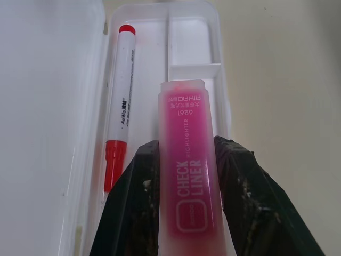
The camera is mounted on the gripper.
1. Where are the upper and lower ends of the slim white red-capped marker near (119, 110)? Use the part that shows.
(128, 24) and (112, 192)
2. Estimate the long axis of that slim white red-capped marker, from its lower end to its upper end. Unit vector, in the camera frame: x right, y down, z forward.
x=0.01, y=-0.95, z=0.31
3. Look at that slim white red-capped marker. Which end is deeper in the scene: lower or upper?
The upper end.
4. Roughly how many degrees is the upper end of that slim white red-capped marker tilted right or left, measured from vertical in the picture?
Right by 5 deg.
